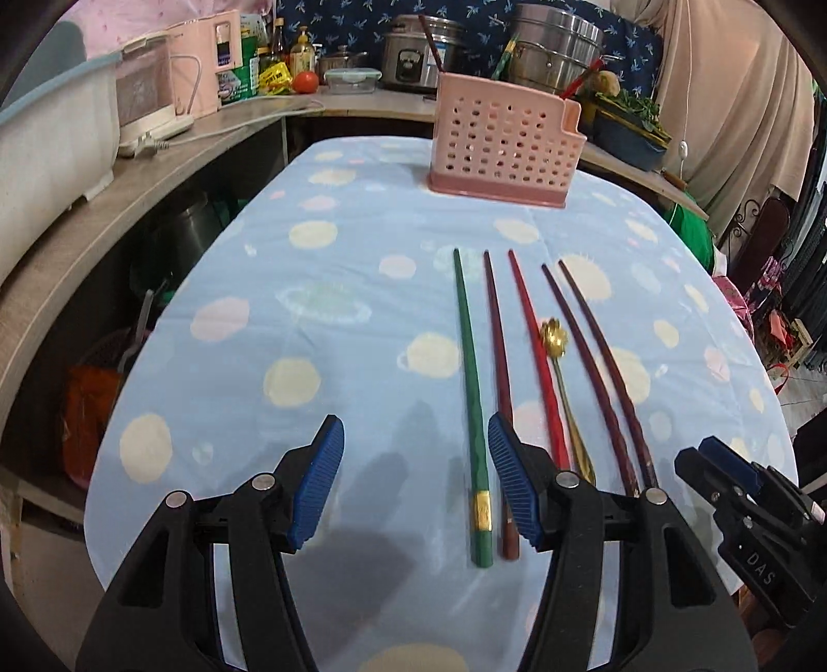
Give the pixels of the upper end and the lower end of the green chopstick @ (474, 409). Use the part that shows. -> (455, 248) and (483, 567)
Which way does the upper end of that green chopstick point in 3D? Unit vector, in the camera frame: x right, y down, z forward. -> x=0.02, y=-0.77, z=0.64
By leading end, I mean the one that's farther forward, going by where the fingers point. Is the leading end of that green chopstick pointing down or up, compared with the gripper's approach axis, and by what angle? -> 35 degrees up
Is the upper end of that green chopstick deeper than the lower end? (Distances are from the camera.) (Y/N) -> Y
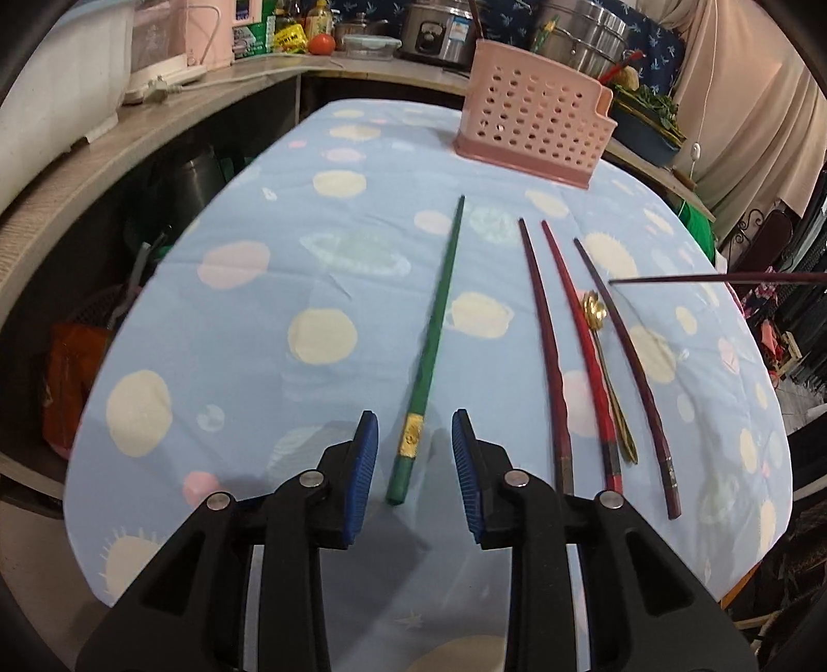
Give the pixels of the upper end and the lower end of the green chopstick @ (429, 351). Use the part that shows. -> (461, 195) and (394, 505)
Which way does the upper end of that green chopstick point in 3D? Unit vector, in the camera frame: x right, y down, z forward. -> x=0.21, y=-0.78, z=0.59
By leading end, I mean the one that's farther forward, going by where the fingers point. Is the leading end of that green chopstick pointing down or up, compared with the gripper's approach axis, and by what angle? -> 38 degrees up
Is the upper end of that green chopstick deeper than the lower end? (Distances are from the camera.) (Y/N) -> Y
